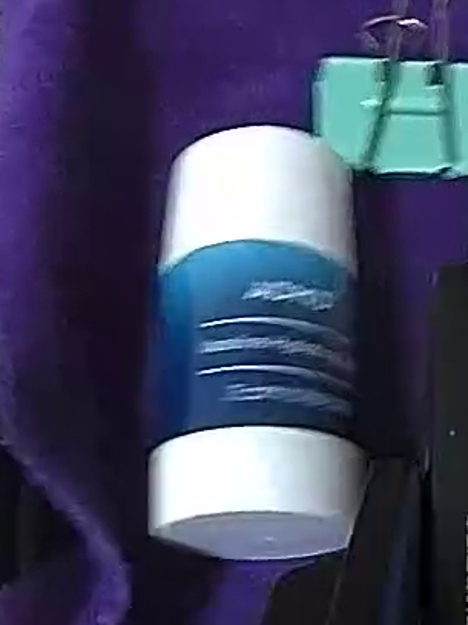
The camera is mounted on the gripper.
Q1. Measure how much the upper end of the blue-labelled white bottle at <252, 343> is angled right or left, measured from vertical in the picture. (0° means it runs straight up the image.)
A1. 0°

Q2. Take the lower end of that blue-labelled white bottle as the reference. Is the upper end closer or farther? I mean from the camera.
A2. farther

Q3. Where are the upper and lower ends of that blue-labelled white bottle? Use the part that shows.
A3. <257, 125> and <256, 560>

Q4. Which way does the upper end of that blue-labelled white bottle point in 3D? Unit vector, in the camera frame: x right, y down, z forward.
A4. [0.02, -0.89, 0.45]

